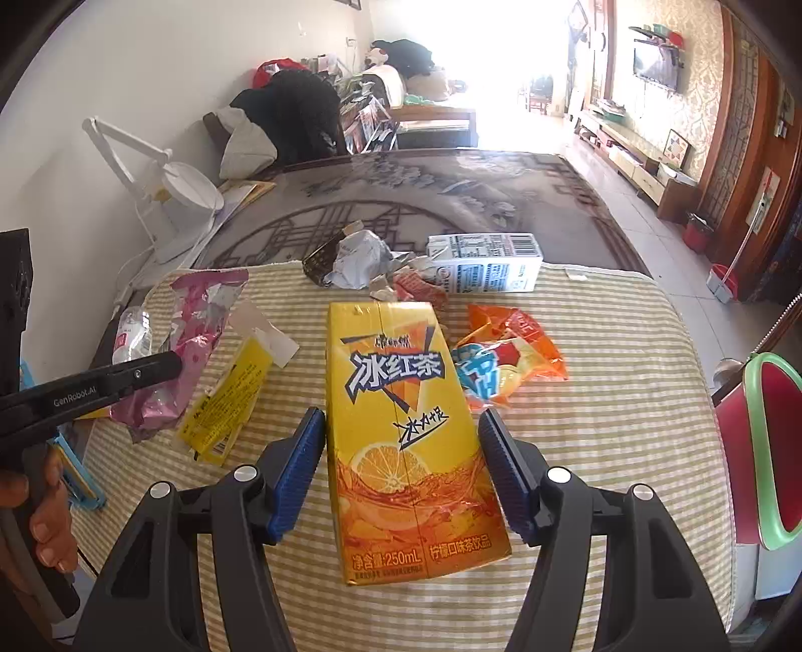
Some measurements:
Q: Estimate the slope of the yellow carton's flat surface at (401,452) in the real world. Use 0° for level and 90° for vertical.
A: 13°
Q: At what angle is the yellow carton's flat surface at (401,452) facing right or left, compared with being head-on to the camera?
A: 7° right
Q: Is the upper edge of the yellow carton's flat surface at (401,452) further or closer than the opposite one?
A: further
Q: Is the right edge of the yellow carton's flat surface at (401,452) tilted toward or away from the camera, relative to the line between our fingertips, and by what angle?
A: 6° away
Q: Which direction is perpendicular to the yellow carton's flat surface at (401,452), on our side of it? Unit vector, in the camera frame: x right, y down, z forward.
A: (0.11, -0.67, -0.73)
